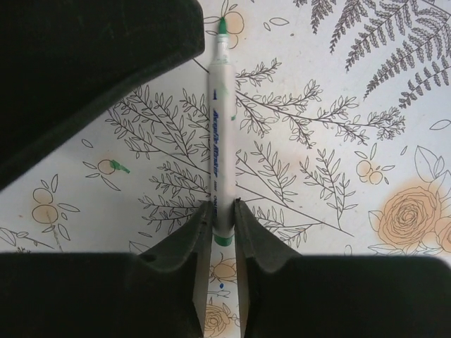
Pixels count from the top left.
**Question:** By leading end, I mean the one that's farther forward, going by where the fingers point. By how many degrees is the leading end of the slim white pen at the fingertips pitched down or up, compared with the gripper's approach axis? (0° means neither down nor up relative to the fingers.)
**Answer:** 55 degrees up

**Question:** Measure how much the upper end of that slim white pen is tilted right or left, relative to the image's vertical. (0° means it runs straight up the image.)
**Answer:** 0 degrees

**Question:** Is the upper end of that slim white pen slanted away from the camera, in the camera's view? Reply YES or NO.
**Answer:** NO

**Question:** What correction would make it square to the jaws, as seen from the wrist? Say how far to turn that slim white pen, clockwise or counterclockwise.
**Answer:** 0 degrees

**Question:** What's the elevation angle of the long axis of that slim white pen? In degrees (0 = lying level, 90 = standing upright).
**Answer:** 1 degree

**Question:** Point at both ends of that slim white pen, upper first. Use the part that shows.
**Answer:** (221, 17) and (223, 246)

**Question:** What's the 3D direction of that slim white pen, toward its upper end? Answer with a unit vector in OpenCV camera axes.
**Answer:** [-0.01, -0.97, -0.25]

